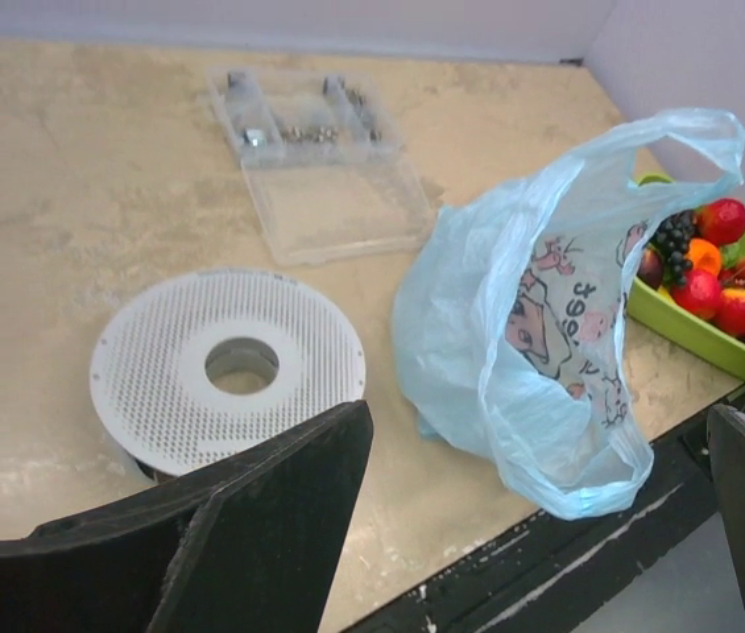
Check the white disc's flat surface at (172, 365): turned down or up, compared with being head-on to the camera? up
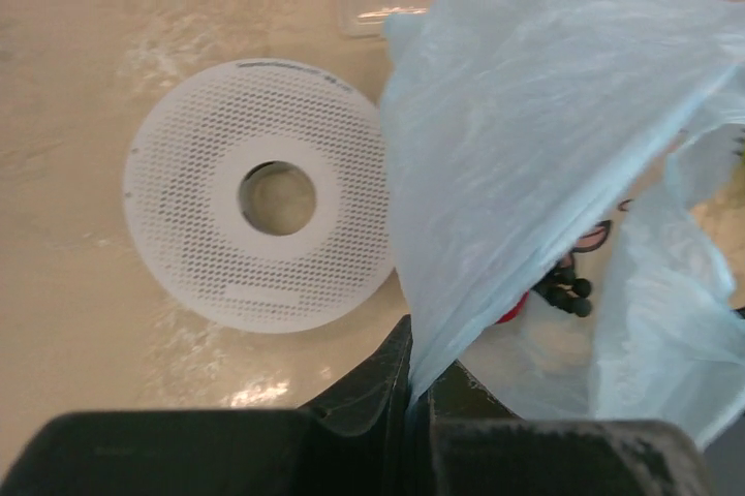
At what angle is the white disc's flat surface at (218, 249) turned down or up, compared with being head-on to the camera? 4 deg down
